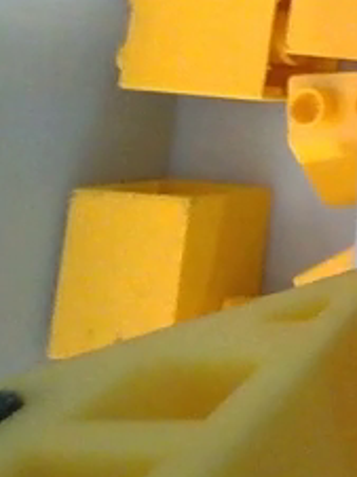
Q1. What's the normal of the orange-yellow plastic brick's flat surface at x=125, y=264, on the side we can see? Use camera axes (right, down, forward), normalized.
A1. (-0.62, 0.10, -0.78)

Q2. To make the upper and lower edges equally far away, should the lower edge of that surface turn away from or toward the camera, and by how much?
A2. Turn it 9° toward the camera

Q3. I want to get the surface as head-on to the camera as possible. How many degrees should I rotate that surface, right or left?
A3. Turn it 41° right

